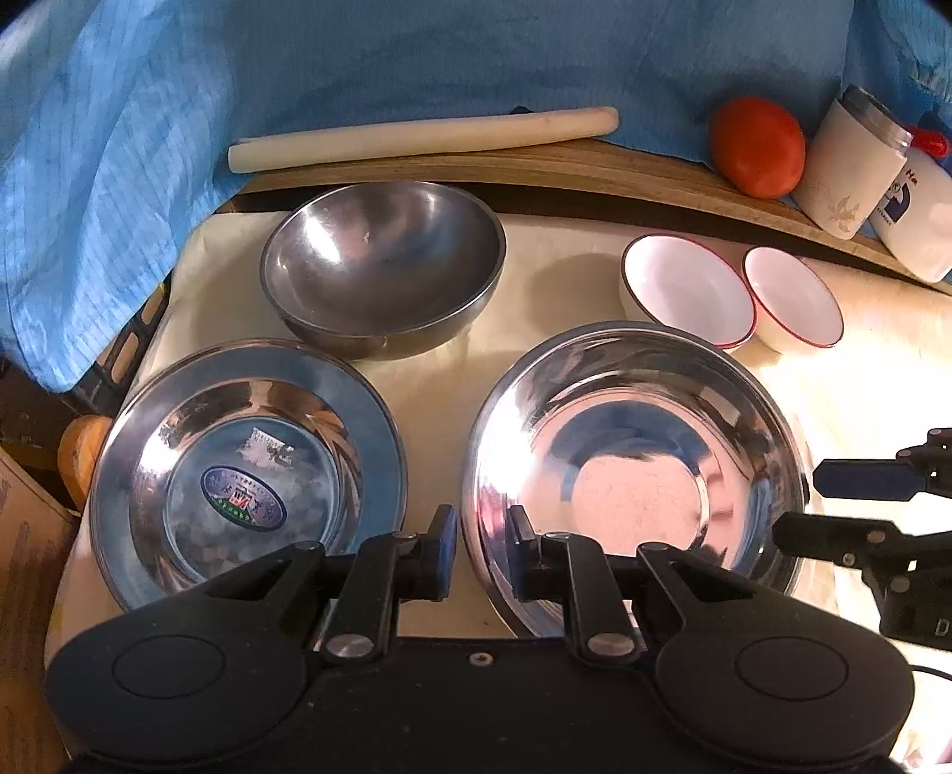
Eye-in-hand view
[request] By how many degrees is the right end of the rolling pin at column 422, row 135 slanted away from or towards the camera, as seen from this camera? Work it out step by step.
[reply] Ends: right column 618, row 135; left column 229, row 171
Axis, left to right (right, down, forward): x=0.99, y=-0.13, z=0.11
Result: 3° away from the camera.
